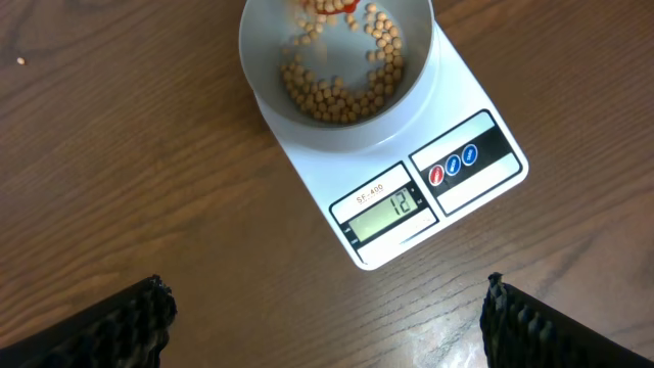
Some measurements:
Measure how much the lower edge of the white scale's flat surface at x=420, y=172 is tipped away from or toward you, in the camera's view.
1 degree away
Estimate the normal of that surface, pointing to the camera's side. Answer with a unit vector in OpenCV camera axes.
x=-0.10, y=0.04, z=-0.99
